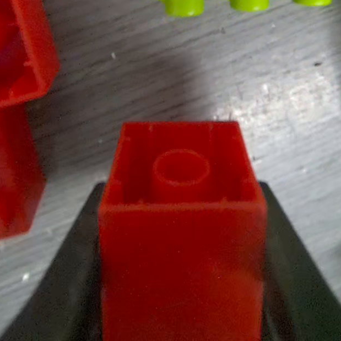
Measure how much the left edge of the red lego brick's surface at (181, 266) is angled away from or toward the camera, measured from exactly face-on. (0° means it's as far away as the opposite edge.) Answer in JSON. {"direction": "toward", "degrees": 3}
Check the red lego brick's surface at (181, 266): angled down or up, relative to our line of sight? down
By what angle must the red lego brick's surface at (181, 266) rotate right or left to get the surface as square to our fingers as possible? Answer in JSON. {"turn": "left", "degrees": 1}
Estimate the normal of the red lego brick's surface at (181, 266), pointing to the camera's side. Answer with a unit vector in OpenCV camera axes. x=0.02, y=0.54, z=-0.84
